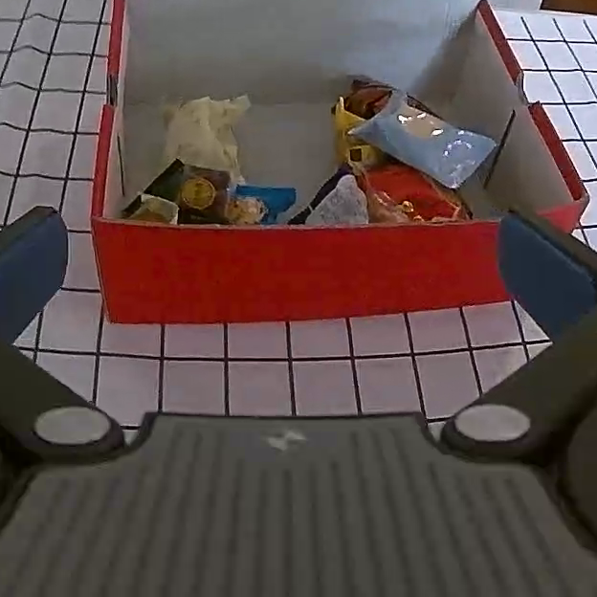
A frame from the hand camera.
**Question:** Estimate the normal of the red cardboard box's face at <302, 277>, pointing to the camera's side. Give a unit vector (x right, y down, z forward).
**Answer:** (0.10, 0.88, -0.45)

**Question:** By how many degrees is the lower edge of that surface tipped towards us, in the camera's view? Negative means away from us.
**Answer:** -61

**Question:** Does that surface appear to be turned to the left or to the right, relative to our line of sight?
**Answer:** Right

